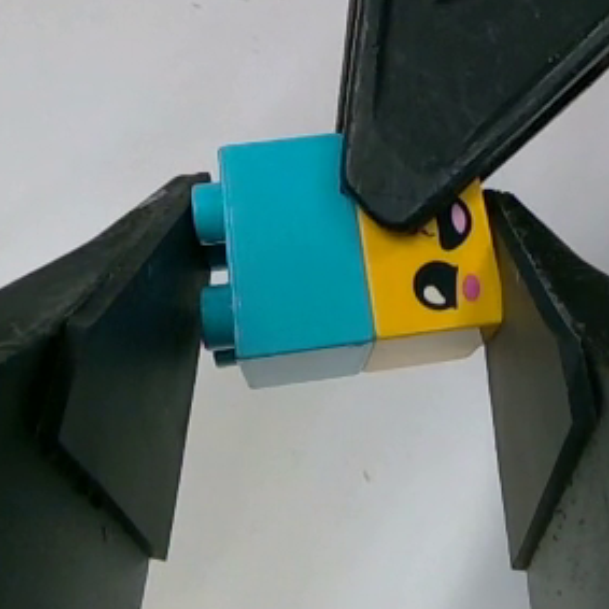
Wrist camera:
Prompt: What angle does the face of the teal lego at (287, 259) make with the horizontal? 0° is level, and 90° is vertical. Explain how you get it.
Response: Normal (right, down, forward): [-0.01, -0.25, -0.97]
Up: [-0.13, -0.55, -0.83]
Result: 21 degrees.

